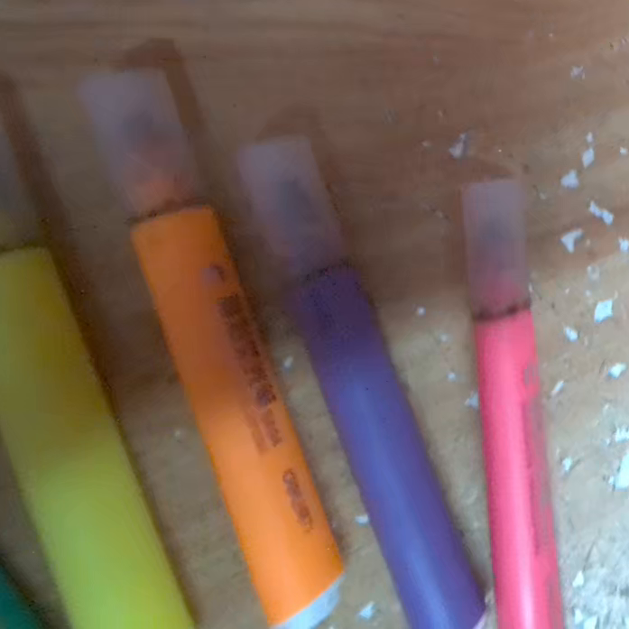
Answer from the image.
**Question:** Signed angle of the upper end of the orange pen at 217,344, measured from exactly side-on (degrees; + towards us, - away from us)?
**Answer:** -3

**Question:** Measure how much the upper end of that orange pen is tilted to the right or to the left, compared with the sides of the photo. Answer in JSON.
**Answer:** {"direction": "left", "degrees": 20}

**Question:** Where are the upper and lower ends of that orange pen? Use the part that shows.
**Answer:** 117,72 and 319,623

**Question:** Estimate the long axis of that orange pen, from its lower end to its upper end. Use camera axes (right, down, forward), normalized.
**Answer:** (-0.39, -0.92, 0.03)

